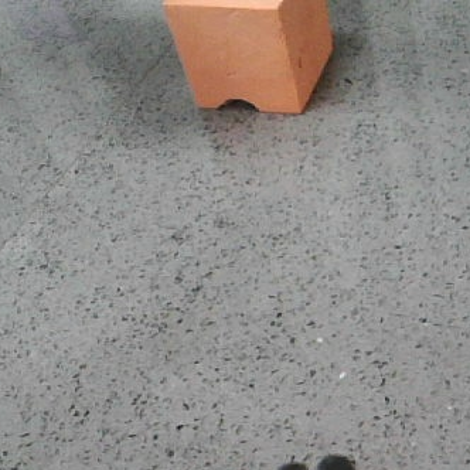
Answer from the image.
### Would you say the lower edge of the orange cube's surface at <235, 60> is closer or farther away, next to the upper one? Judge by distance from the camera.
farther away

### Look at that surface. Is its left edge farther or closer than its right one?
farther

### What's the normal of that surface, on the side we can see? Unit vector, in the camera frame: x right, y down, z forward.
(-0.35, 0.72, -0.59)

